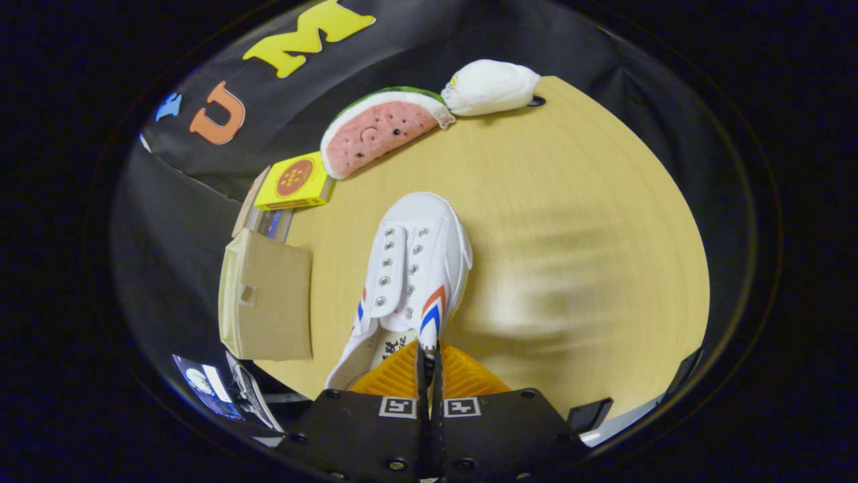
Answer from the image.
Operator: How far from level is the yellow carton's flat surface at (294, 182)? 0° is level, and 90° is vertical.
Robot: 22°.
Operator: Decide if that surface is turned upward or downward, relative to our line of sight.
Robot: Up.
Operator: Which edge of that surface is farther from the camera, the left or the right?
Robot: Left.
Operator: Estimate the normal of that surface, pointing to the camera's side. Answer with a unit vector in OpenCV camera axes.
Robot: (-0.11, -0.29, -0.95)
